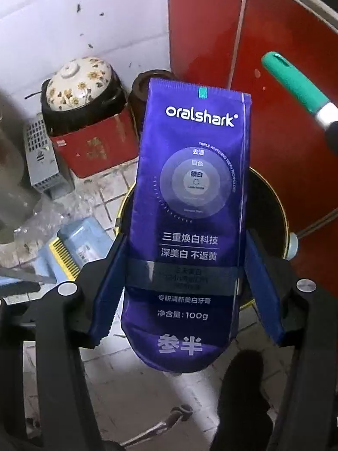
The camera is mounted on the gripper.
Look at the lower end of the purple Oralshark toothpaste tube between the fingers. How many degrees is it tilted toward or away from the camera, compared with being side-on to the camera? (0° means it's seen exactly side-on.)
toward by 5°
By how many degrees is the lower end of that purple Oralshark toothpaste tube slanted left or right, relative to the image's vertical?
left by 7°
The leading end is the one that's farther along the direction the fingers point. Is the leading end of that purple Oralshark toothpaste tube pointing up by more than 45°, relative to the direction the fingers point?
yes
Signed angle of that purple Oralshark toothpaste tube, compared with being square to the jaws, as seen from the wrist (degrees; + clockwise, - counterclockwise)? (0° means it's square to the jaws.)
8
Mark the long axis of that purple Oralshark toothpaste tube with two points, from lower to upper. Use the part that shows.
<171, 371> and <205, 82>
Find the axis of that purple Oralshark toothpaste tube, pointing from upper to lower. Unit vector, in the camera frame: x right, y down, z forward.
(-0.12, 0.99, -0.06)
